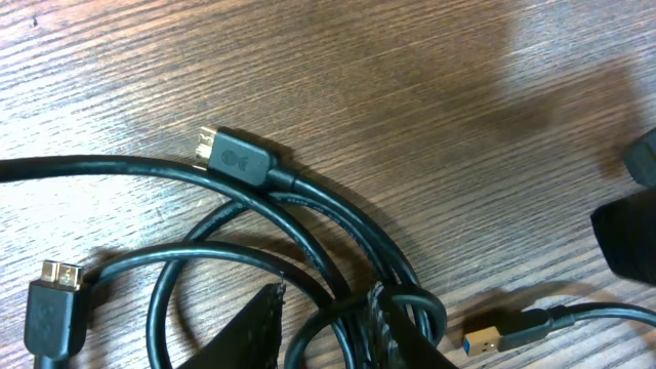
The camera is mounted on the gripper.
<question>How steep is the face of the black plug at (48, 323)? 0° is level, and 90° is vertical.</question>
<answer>7°</answer>
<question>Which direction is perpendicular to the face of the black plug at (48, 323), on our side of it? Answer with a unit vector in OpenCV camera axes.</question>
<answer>[0.01, 0.07, -1.00]</answer>
